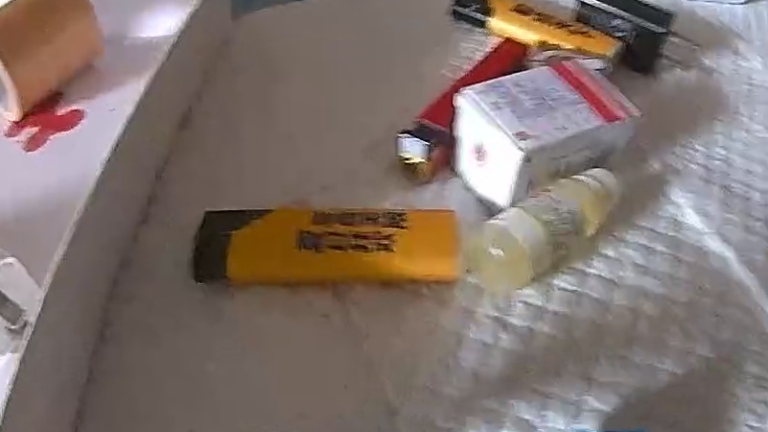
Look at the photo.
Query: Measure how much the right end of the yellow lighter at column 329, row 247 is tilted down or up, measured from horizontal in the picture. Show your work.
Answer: Ends: right column 467, row 250; left column 192, row 247
Result: Down by 1°
